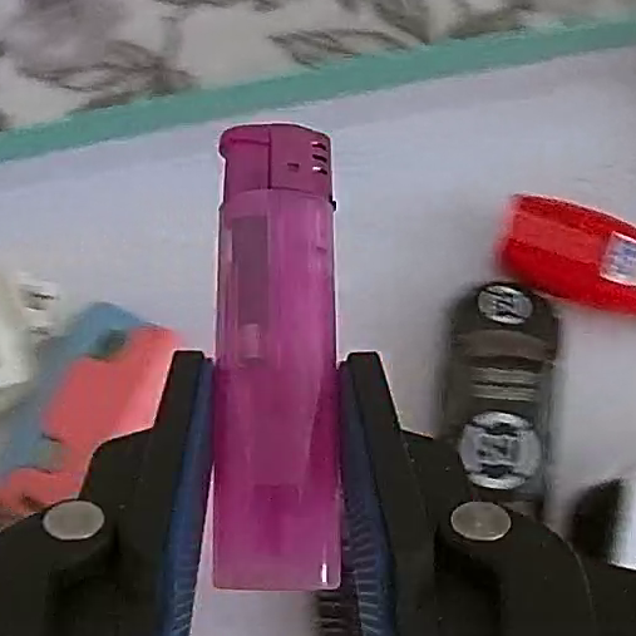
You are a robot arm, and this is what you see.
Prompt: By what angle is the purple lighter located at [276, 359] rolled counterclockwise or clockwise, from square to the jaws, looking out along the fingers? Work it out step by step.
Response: Ends: upper [275, 123]; lower [276, 594]
Axis, lower to upper (right, down, forward): (-0.02, -0.98, 0.17)
Fingers: (-0.06, -0.43, 0.90)
Result: 0 degrees

